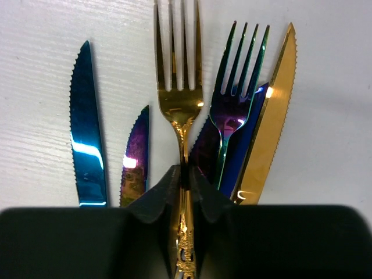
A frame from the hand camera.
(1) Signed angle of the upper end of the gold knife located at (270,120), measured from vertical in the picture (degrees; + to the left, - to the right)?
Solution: -16
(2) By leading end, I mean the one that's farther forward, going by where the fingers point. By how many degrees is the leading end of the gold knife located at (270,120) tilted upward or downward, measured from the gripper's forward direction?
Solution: 59 degrees upward
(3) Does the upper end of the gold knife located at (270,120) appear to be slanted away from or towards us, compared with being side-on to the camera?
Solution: towards us
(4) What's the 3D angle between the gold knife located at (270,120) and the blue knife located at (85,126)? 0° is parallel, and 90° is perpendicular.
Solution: 7 degrees
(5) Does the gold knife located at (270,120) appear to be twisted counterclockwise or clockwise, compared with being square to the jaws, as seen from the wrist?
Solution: clockwise
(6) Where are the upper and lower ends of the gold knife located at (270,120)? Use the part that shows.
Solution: (298,23) and (244,206)
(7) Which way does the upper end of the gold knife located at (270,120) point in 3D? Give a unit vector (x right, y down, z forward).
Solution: (0.17, -0.94, -0.31)
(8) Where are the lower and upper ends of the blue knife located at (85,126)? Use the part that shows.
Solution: (92,208) and (79,40)
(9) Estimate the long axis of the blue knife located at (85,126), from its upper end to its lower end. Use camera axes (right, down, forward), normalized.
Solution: (-0.06, 0.95, 0.32)
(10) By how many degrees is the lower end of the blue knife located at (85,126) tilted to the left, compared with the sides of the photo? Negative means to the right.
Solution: -5
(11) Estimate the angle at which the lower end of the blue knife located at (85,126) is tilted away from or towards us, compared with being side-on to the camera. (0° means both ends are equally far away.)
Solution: 17 degrees away from us
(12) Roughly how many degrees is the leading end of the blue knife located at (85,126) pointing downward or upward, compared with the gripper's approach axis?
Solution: 59 degrees upward
